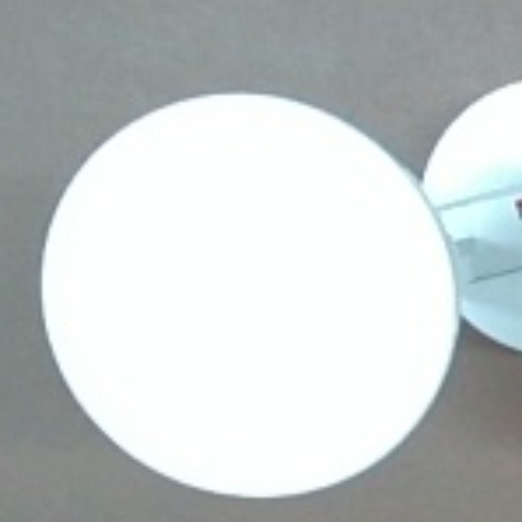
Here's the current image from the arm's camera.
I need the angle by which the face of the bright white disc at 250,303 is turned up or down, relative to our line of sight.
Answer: Down by 6°
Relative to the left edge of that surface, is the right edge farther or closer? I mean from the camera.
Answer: Closer
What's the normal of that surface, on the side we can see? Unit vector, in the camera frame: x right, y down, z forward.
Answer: x=-0.26, y=0.07, z=-0.96
